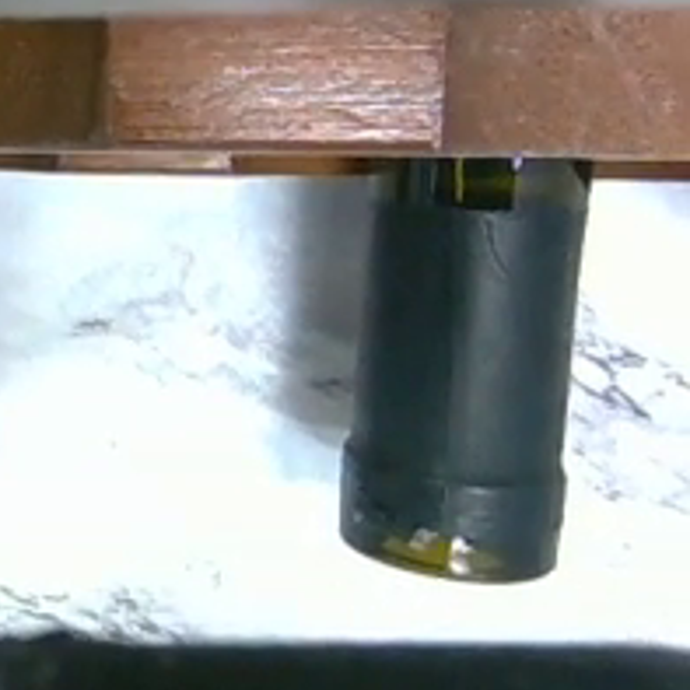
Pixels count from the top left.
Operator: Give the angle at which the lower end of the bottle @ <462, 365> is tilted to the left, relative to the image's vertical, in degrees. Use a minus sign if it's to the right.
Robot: 6
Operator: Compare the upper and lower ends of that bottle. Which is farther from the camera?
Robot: the lower end
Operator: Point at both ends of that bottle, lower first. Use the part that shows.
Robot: <438, 577> and <484, 155>
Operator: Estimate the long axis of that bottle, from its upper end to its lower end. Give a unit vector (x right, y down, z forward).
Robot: x=-0.10, y=0.98, z=0.17
